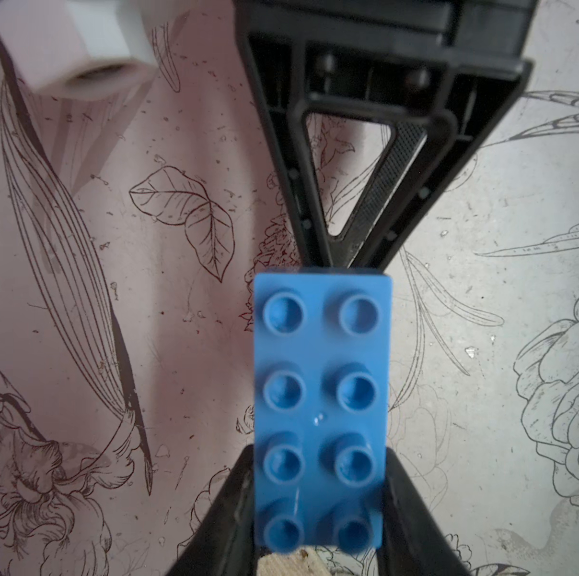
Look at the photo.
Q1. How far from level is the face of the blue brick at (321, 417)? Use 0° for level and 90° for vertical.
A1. 3°

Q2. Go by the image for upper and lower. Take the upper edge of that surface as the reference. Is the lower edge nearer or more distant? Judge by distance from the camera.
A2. more distant

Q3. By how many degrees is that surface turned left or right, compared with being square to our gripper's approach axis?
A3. 0°

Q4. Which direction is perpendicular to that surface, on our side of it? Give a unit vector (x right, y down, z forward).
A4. x=-0.10, y=0.10, z=-0.99

